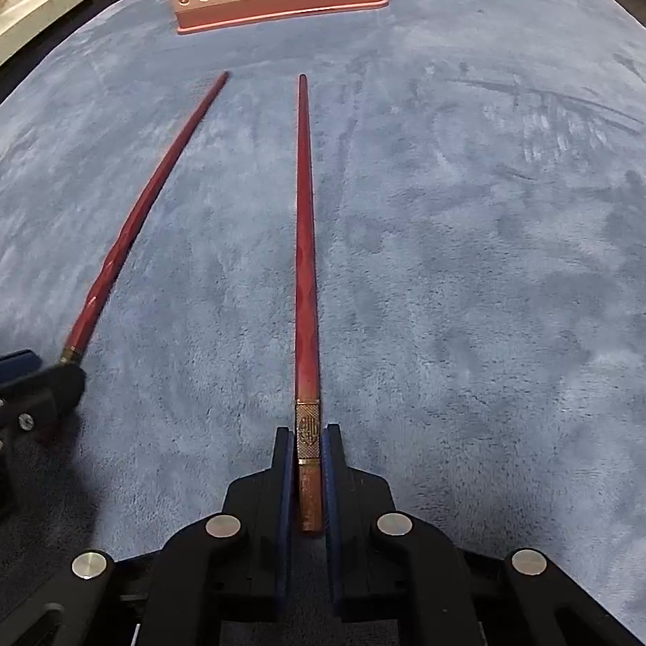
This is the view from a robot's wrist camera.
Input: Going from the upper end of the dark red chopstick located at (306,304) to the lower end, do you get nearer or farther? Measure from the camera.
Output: nearer
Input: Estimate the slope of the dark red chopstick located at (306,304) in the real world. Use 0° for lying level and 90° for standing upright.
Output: 2°
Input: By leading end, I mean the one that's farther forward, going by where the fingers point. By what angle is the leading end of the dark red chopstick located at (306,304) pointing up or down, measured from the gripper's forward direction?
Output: 46° up
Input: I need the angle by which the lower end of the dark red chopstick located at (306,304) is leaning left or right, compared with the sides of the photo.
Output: 1° right
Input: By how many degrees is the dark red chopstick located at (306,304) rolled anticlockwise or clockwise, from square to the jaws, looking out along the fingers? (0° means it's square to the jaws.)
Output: 2° anticlockwise
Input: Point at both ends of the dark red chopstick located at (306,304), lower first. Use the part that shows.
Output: (310,533) and (302,75)
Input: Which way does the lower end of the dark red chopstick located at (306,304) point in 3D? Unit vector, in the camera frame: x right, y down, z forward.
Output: x=0.03, y=0.86, z=-0.52
